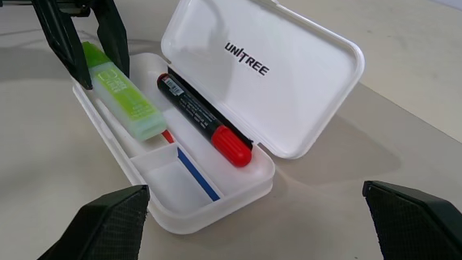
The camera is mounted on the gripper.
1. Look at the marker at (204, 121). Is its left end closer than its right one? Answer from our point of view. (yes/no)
no
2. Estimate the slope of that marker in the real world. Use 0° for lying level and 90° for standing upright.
3°
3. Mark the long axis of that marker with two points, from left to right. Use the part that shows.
(159, 76) and (247, 164)
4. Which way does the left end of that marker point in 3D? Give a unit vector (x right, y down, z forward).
x=-0.59, y=-0.55, z=0.59
